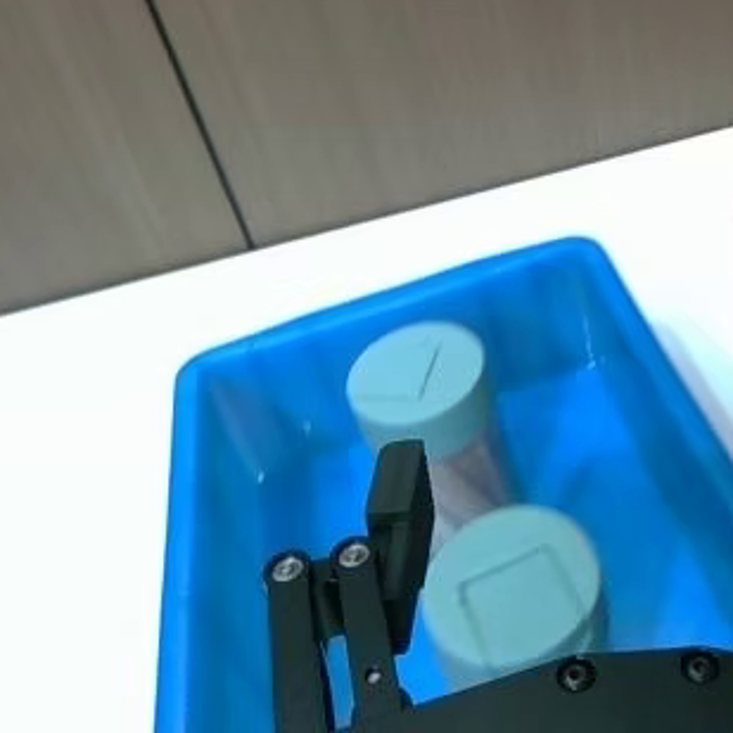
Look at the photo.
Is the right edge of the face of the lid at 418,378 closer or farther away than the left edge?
Closer
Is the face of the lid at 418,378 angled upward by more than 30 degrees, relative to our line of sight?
Yep
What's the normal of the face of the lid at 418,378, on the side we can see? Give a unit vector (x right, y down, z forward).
[-0.24, -0.70, -0.67]
